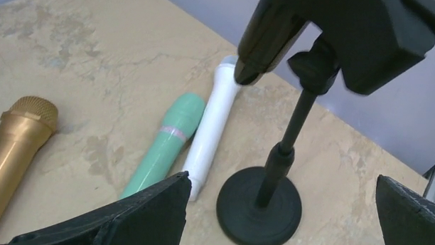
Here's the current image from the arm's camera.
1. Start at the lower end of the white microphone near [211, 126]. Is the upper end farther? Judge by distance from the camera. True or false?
true
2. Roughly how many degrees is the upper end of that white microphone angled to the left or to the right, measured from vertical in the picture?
right by 19 deg
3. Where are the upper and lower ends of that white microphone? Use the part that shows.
[235, 55] and [187, 199]
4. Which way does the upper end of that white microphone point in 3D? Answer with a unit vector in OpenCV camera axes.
(0.26, -0.82, 0.51)
